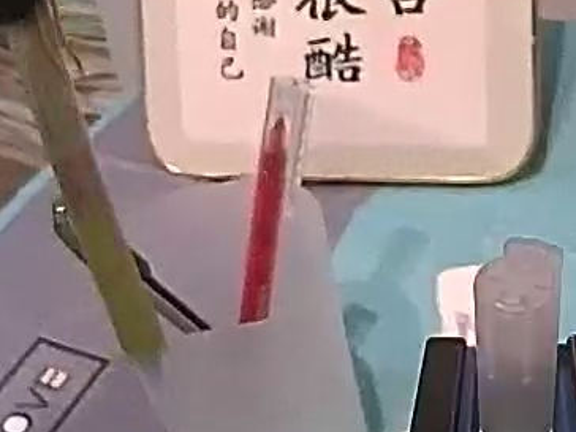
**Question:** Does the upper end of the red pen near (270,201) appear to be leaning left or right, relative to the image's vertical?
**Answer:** Right.

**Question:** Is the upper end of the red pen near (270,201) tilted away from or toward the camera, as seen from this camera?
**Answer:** Toward.

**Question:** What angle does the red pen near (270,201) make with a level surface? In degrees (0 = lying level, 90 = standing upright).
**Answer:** 56 degrees.

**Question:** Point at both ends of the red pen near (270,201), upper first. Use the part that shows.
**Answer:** (291,78) and (251,325)

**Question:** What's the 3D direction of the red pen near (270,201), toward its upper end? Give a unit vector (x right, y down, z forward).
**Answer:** (0.16, -0.97, -0.19)

